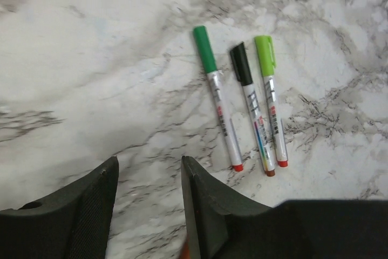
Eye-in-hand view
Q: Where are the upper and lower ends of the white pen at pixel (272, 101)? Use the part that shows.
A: (261, 35) and (283, 167)
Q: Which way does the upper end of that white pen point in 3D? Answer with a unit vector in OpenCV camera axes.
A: x=-0.21, y=-0.97, z=-0.15
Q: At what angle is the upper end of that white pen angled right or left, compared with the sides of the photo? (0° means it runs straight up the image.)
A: Left by 9 degrees
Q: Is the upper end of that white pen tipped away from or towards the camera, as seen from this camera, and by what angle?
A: Towards by 6 degrees
